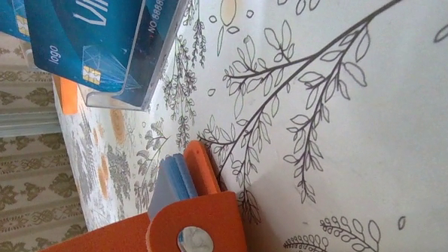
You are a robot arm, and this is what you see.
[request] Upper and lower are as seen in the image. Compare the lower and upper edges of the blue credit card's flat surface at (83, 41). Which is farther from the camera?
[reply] Lower.
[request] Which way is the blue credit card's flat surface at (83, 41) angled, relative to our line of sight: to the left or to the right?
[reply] Left.
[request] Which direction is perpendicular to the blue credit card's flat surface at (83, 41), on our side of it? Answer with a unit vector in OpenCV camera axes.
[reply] (-0.15, 0.79, -0.59)
